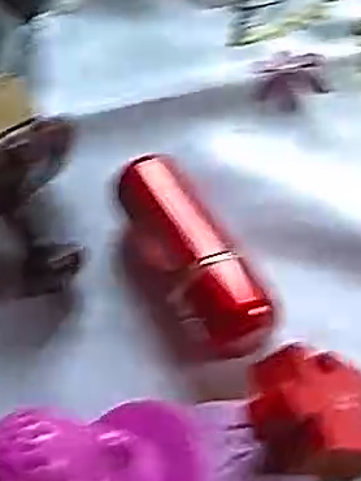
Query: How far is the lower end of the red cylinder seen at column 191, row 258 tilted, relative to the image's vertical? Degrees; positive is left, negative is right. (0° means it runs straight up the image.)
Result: -31
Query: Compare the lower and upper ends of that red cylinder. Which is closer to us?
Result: The lower end.
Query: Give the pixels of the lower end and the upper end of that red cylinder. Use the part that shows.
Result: column 251, row 355 and column 133, row 160
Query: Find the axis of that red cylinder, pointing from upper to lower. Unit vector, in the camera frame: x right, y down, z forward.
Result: [0.45, 0.76, -0.48]
